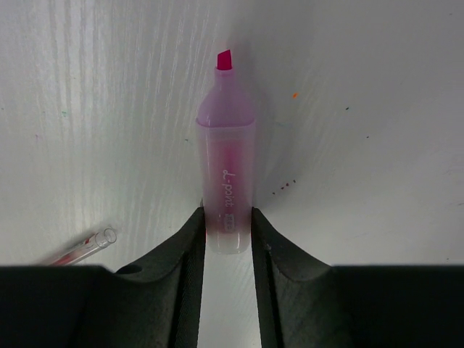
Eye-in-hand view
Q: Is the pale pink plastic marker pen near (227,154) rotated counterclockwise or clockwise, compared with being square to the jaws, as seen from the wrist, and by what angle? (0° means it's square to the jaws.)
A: CCW by 2 degrees
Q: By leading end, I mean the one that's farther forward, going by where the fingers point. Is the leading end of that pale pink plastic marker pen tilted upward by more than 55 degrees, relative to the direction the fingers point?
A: Yes
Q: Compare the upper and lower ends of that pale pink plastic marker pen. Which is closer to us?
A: Upper
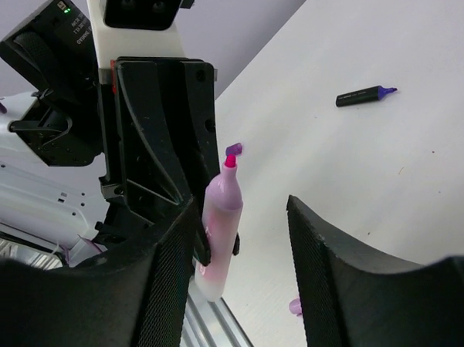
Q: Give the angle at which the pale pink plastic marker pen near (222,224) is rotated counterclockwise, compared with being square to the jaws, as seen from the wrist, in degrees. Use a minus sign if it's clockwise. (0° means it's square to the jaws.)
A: -8
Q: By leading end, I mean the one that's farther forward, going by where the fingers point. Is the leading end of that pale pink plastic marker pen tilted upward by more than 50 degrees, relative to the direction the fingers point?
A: Yes
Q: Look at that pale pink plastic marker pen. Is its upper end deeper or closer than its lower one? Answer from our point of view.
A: Closer
